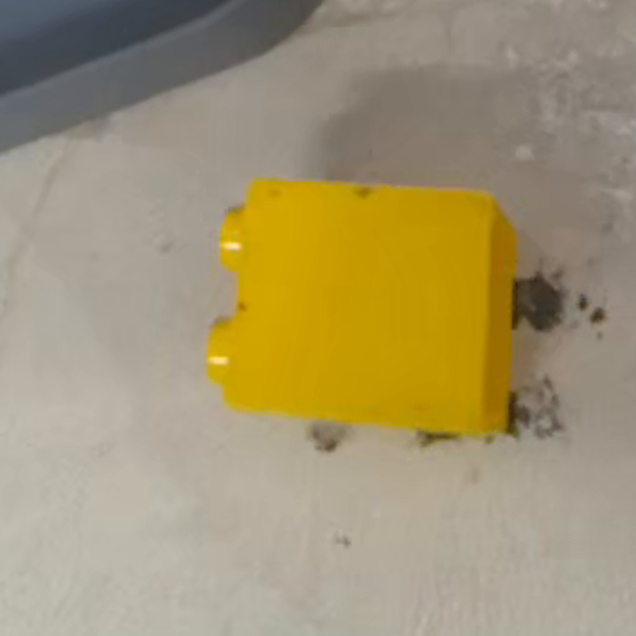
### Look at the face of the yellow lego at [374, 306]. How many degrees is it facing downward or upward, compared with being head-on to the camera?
Upward by 4°

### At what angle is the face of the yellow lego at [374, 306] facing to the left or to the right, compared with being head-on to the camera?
To the left by 12°

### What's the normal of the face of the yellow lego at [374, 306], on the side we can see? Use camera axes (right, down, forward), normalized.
(-0.24, -0.07, -0.97)

